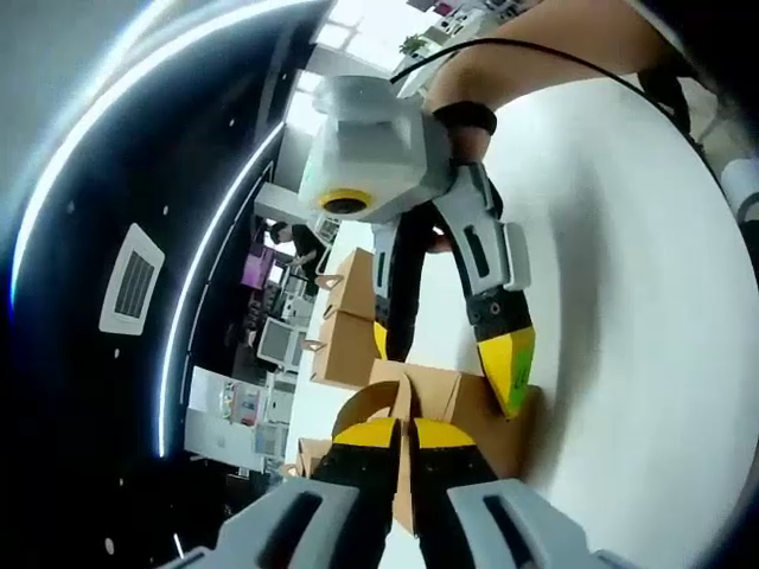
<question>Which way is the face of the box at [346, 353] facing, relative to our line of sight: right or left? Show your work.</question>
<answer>Normal (right, down, forward): x=0.43, y=-0.33, z=-0.84
Result: right</answer>
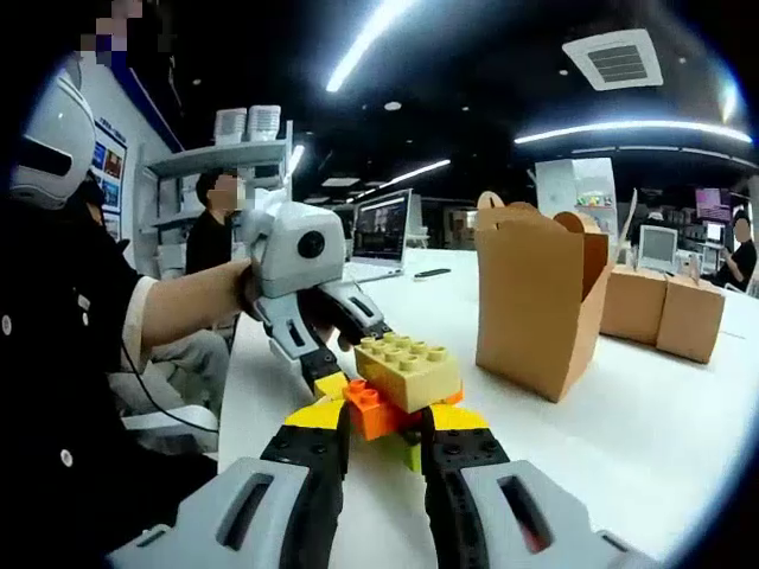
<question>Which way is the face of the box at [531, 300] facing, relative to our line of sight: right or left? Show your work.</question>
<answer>Normal (right, down, forward): x=-0.87, y=0.21, z=-0.45
Result: left</answer>
